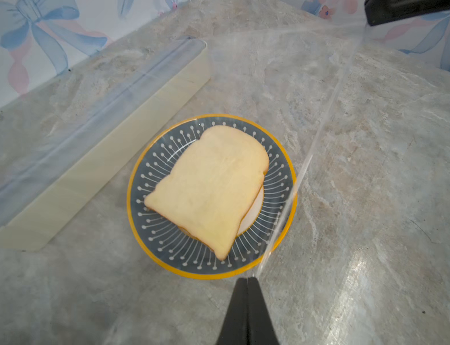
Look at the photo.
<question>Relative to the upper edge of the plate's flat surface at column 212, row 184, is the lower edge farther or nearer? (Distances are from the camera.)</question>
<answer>nearer</answer>
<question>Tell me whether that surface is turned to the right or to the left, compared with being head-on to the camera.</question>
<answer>left</answer>
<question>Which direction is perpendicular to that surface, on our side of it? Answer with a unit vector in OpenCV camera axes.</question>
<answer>(-0.10, -0.48, -0.87)</answer>
